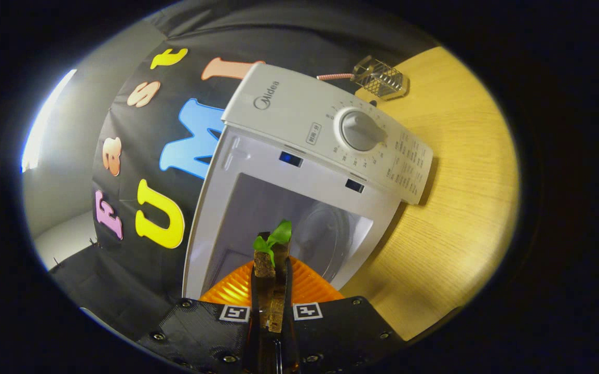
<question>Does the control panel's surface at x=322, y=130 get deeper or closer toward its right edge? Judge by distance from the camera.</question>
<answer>Deeper</answer>
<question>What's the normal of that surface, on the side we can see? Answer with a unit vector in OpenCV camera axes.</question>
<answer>(0.17, 0.21, -0.96)</answer>
